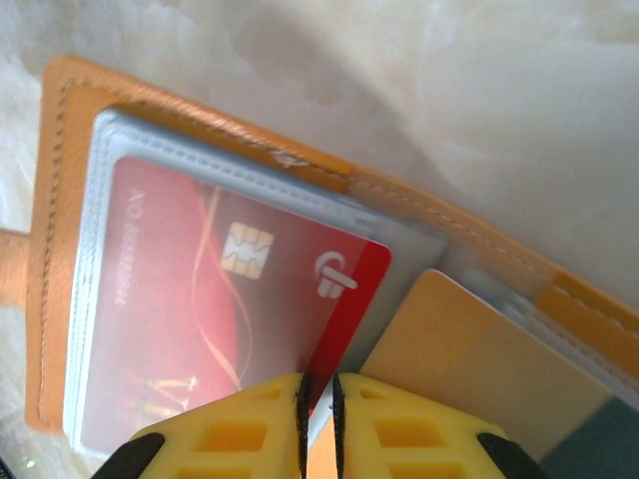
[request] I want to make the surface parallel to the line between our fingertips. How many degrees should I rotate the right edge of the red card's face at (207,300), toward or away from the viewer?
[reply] Turn it 4 degrees away from the viewer
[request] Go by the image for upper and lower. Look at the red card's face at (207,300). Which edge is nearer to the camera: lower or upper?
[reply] Upper
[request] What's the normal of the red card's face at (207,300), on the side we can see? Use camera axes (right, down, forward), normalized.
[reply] (-0.07, 0.40, -0.91)
